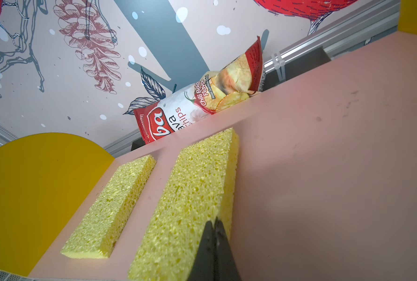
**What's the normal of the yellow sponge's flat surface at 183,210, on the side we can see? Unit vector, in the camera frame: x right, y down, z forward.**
[-0.53, -0.69, -0.49]

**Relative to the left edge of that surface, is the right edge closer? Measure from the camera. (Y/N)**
Y

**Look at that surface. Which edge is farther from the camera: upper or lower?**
upper

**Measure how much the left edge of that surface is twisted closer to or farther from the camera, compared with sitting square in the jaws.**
31 deg farther

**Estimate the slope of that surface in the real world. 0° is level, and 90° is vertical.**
2 deg

